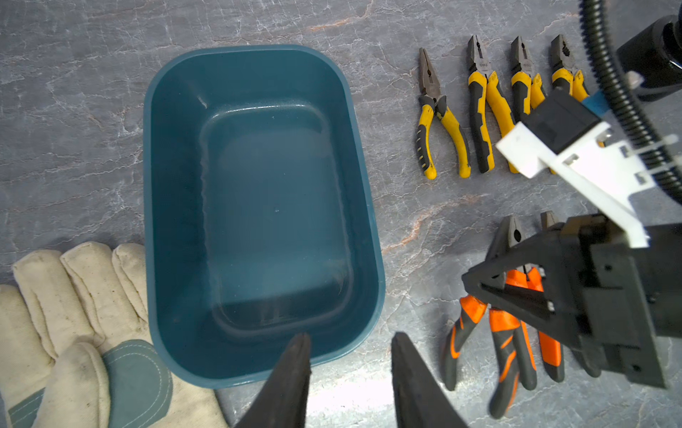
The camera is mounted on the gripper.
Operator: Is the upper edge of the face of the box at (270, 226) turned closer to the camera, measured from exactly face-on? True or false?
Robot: false
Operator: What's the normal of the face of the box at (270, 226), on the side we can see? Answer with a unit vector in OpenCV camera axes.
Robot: [0.11, -0.19, -0.98]
